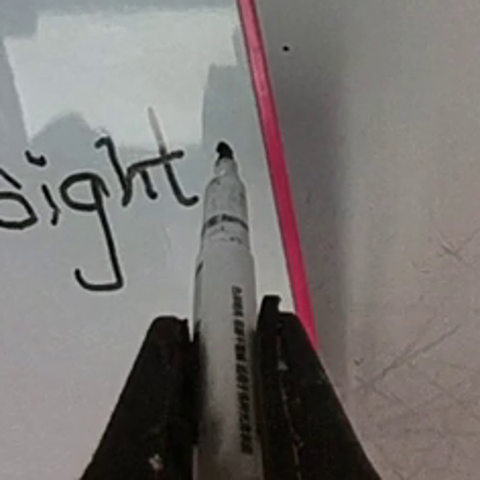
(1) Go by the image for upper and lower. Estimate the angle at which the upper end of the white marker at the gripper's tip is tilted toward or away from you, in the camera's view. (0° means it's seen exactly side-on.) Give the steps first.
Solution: Ends: upper (x=226, y=143); lower (x=226, y=479)
Axis, lower to upper (right, down, forward): x=-0.02, y=-0.52, z=0.85
Result: Away by 57 deg
